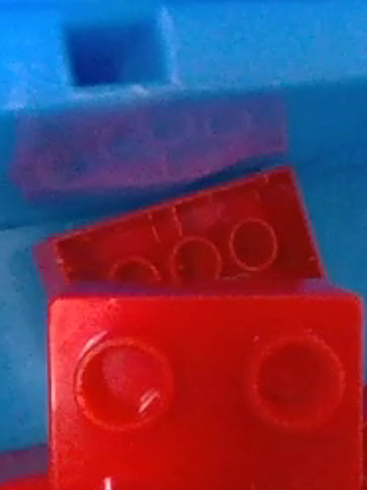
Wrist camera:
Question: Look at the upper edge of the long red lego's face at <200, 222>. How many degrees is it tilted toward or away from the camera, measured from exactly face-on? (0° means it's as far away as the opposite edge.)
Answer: away by 7 degrees

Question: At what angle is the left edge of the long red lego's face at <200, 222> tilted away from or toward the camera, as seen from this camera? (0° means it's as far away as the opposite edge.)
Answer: toward by 20 degrees

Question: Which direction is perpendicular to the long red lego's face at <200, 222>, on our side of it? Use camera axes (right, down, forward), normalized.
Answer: x=0.32, y=-0.09, z=-0.94

